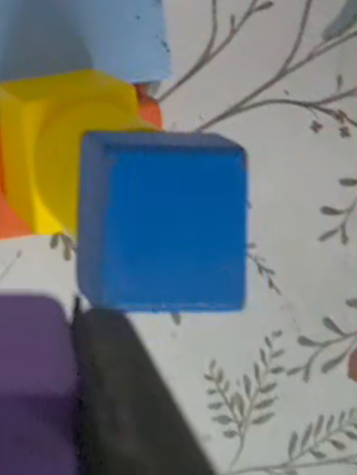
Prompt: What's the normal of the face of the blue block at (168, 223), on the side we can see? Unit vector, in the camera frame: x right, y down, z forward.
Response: [0.41, 0.27, -0.87]

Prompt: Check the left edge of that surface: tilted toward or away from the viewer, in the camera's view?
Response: toward

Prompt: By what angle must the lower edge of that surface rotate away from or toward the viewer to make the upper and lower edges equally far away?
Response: turn it 16° toward the viewer

